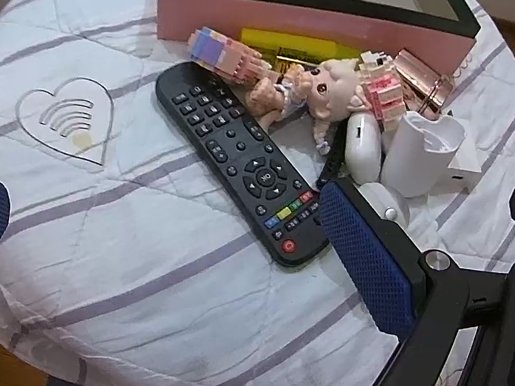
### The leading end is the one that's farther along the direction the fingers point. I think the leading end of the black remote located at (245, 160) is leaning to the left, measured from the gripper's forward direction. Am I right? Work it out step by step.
Ends: upper (173, 64); lower (315, 255)
Axis, lower to upper (right, down, forward): (-0.58, -0.80, 0.14)
Fingers: (-0.24, -0.55, 0.80)
Result: yes

